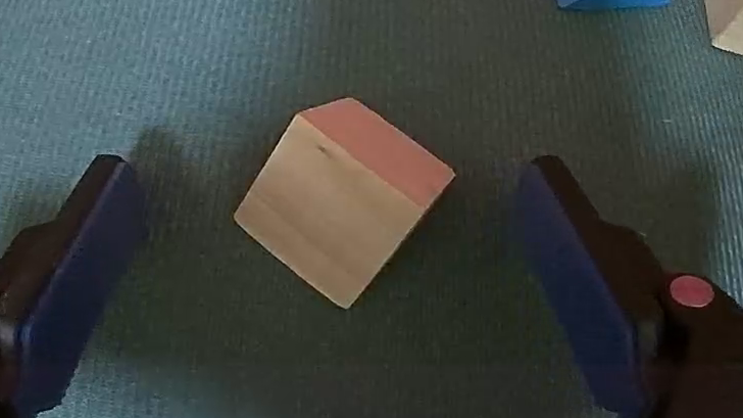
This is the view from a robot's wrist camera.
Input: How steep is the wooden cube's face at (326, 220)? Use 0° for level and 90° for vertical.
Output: 54°
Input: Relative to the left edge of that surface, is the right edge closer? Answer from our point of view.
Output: yes
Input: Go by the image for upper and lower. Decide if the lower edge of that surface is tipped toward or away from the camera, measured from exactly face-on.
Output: away
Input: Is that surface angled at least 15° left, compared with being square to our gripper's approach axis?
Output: yes
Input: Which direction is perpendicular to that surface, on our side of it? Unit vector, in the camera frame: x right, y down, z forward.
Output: [-0.42, 0.38, -0.82]
